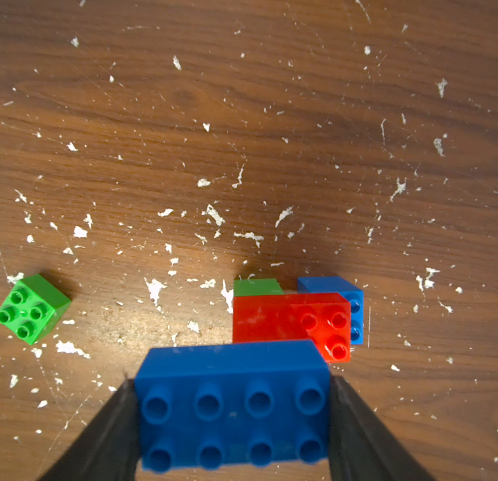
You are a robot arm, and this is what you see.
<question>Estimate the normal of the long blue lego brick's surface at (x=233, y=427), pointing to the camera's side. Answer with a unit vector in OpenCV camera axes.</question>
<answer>(0.07, -0.05, -1.00)</answer>
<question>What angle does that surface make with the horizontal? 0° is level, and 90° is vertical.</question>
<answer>9°</answer>
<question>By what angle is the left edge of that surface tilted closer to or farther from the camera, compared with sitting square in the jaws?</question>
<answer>1° farther from the camera</answer>
